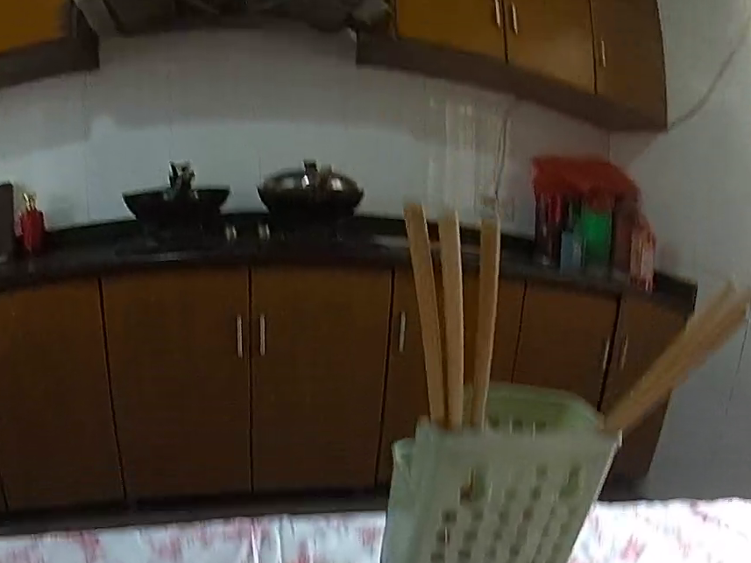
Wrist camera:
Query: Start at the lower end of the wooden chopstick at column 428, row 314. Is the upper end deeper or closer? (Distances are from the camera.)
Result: Closer
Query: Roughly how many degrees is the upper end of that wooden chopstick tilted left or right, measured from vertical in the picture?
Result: Left by 6 deg
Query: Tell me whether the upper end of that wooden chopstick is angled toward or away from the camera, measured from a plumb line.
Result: Toward
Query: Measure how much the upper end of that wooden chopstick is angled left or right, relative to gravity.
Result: Left by 10 deg
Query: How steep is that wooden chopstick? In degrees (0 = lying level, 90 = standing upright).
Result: 60 deg
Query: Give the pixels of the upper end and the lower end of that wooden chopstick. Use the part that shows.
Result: column 413, row 203 and column 438, row 426
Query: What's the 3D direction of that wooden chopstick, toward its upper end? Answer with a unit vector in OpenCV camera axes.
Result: (-0.14, -0.83, -0.54)
